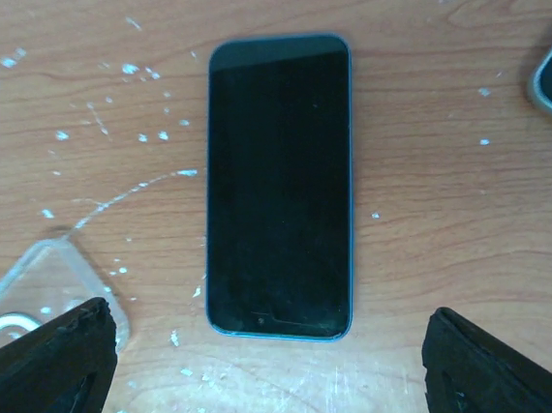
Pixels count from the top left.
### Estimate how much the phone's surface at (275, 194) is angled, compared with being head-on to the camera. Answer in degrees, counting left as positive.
12

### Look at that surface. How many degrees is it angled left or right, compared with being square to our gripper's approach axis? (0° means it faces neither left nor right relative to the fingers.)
14° left.

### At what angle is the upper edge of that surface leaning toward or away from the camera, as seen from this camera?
2° away.

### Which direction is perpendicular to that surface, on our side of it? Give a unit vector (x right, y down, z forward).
(-0.20, 0.00, -0.98)

